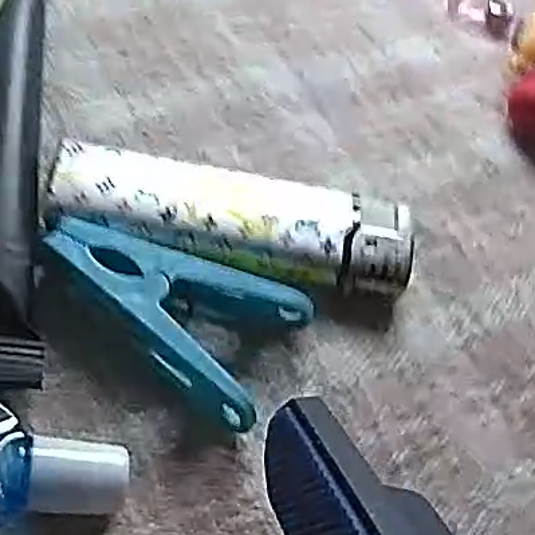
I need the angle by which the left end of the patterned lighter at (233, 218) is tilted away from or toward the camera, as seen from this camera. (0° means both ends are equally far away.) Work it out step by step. Ends: left (50, 171); right (414, 265)
Axis, right to left (right, down, forward): [-0.96, -0.25, -0.12]
Result: Toward by 4 deg.
